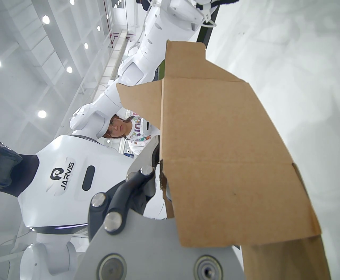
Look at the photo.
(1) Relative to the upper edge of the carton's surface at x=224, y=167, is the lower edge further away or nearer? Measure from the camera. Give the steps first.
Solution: Normal (right, down, forward): (0.05, -0.51, -0.86)
Result: nearer
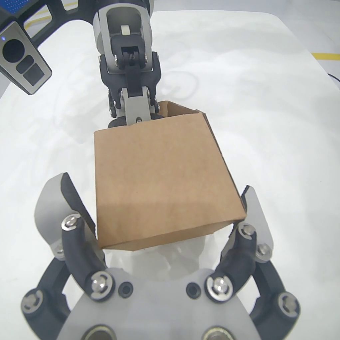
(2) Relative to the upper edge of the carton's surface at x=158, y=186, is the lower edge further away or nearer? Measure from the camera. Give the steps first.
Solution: Normal (right, down, forward): (-0.02, -0.48, -0.88)
Result: nearer
